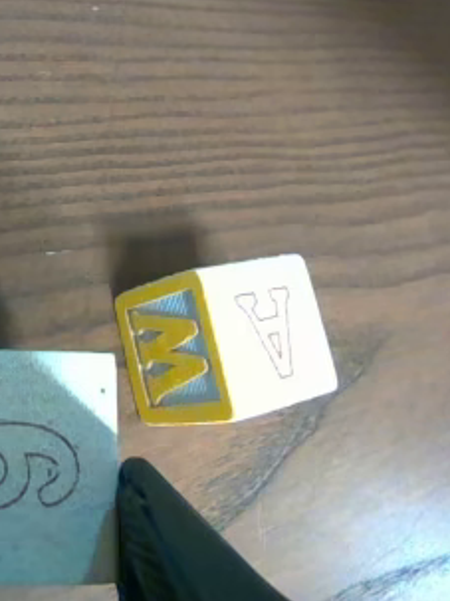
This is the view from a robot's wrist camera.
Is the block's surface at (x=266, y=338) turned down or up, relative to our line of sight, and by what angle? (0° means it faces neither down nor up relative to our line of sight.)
Up by 9 deg.
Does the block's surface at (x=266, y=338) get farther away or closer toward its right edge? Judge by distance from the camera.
Farther away.
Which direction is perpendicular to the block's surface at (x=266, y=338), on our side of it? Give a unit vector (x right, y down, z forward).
(0.68, -0.15, -0.71)
